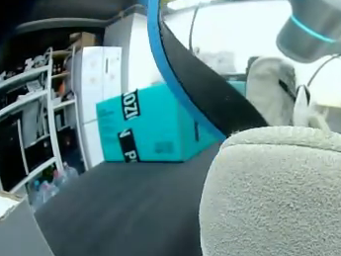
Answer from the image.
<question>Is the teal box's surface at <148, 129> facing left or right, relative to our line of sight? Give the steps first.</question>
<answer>Normal (right, down, forward): [-0.57, 0.22, -0.79]
Result: Left</answer>
